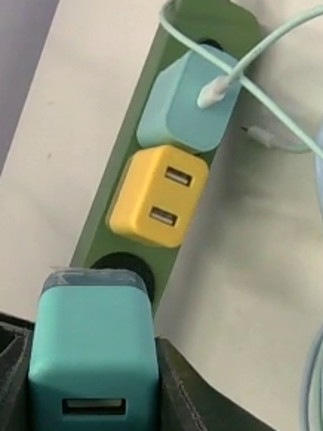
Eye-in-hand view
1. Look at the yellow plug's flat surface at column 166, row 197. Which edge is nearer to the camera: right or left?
left
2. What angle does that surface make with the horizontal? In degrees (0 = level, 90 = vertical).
73 degrees
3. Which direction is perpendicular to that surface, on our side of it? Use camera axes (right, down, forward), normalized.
[0.37, 0.07, -0.93]
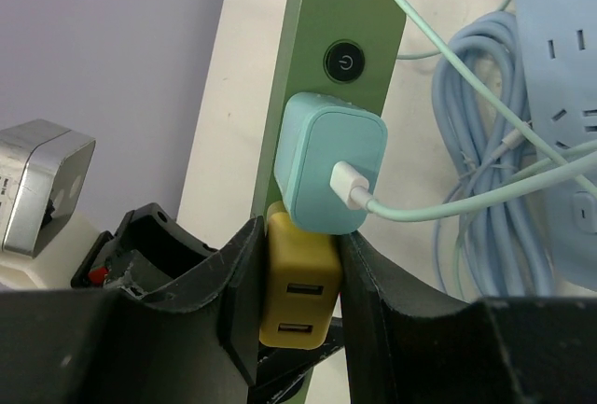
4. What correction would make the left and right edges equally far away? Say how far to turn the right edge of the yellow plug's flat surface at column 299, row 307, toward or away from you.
turn it 3 degrees toward me
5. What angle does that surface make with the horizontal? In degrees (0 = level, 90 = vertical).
54 degrees
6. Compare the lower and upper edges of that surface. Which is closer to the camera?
upper
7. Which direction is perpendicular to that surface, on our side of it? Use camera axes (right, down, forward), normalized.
[0.03, 0.41, -0.91]
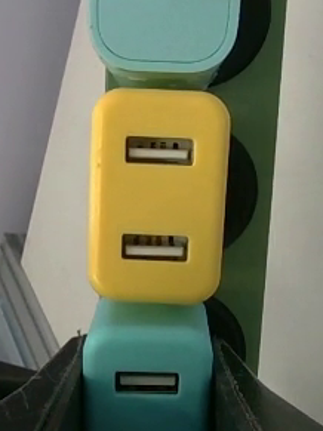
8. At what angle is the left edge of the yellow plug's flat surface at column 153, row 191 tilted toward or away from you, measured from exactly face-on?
2 degrees away
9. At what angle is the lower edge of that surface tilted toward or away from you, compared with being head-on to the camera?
2 degrees away
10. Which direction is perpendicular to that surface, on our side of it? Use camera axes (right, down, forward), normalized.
[-0.02, 0.07, -1.00]
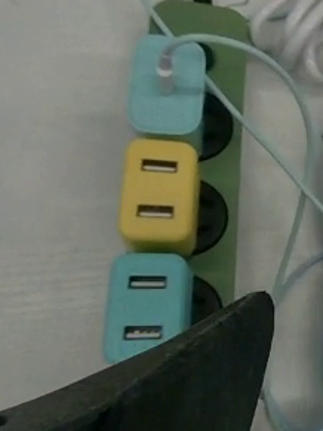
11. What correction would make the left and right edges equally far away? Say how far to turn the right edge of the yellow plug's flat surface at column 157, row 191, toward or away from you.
turn it 3 degrees away from me
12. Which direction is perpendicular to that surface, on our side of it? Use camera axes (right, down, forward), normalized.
[-0.05, -0.21, -0.98]
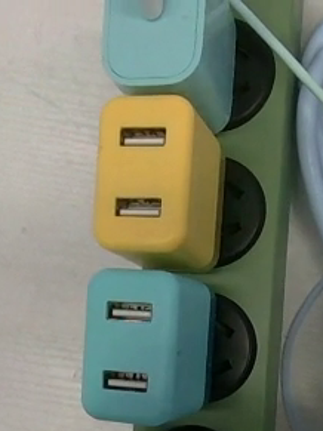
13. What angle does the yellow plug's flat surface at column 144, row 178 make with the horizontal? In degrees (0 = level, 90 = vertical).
12 degrees
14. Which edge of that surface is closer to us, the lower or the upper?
lower
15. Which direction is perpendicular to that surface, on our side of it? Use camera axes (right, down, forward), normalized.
[-0.24, -0.21, -0.95]
